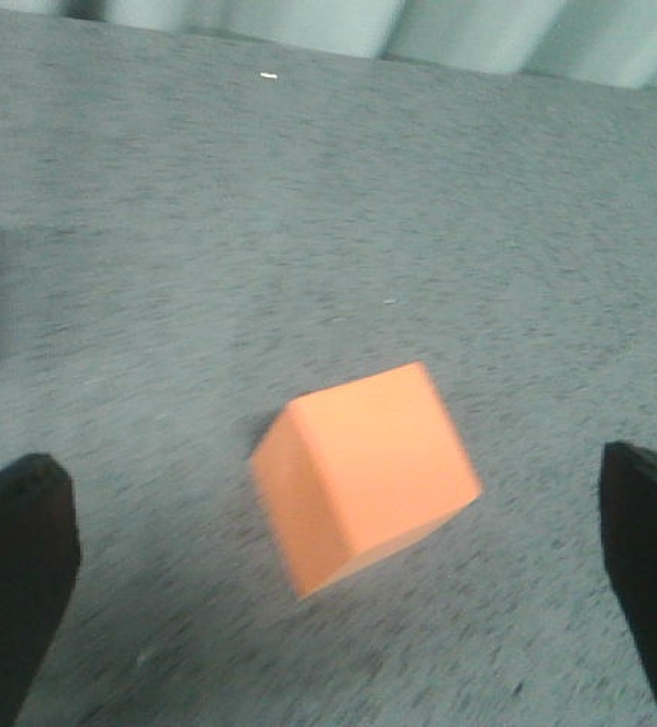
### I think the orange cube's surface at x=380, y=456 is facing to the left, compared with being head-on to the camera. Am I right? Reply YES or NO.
NO

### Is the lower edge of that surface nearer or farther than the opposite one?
nearer

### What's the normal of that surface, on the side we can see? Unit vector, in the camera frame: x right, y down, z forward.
[0.35, -0.46, -0.82]

